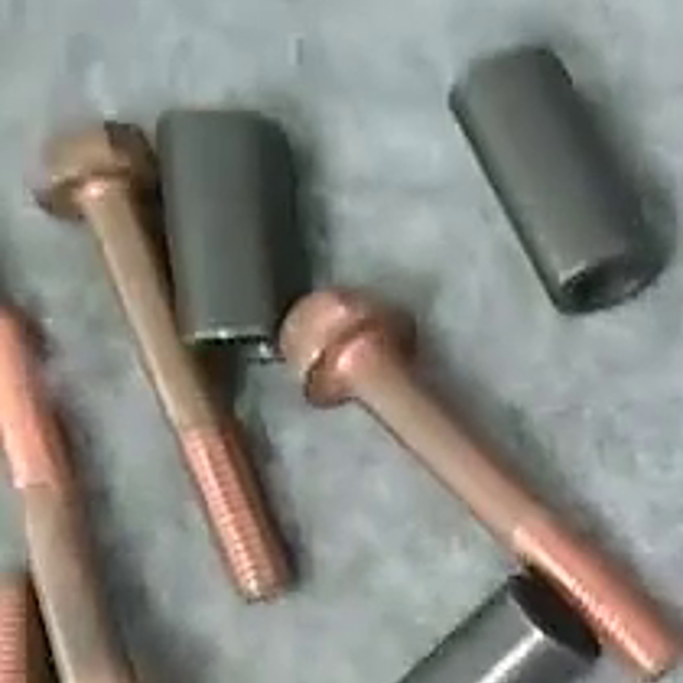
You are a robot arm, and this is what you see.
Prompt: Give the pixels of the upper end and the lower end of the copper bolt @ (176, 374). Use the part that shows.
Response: (75, 129) and (273, 597)

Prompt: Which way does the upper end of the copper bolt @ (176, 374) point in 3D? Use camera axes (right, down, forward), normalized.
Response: x=-0.32, y=-0.91, z=0.27

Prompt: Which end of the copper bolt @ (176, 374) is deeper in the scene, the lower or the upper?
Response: upper

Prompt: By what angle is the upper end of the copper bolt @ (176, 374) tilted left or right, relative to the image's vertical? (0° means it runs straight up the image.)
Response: left by 23 degrees

